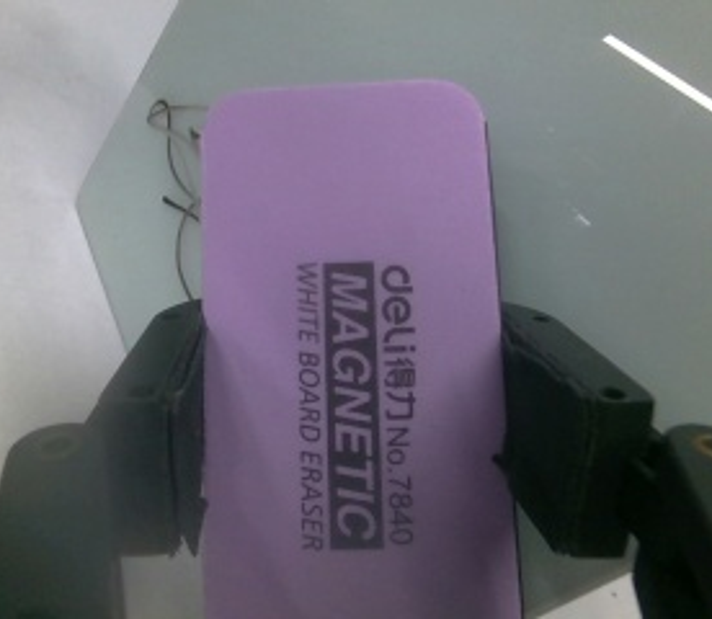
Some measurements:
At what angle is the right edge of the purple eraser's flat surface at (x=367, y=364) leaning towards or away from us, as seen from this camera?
Away by 4°

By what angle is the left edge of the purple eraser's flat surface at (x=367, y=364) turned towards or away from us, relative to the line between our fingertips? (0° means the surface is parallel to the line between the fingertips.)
Away by 4°

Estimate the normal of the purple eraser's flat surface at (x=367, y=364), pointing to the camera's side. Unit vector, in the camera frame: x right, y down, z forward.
(0.05, -0.04, -1.00)

